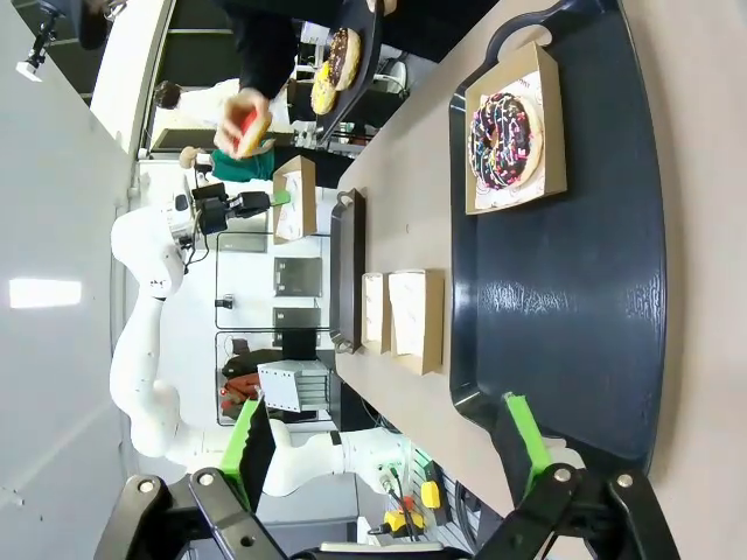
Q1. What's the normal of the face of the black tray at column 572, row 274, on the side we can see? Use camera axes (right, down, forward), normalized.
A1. (-0.96, -0.02, -0.30)

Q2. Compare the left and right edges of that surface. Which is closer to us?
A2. right

